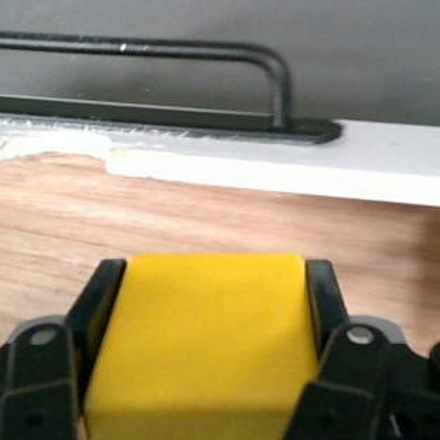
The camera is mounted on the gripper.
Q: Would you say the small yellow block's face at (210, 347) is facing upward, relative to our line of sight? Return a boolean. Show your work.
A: Normal (right, down, forward): (-0.01, -0.83, -0.56)
Result: True
